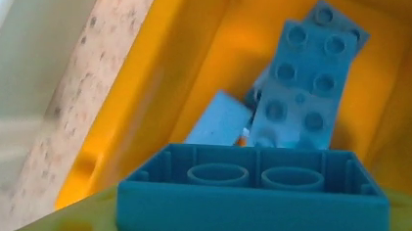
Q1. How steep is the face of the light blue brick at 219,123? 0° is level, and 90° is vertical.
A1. 1°.

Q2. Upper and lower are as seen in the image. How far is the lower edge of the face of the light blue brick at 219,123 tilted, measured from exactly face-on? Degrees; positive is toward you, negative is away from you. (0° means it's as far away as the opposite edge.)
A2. -1

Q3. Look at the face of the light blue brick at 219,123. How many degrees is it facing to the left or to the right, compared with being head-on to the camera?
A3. Left by 6°.

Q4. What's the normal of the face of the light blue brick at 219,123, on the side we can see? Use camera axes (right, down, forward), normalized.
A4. (-0.14, -0.01, -0.99)

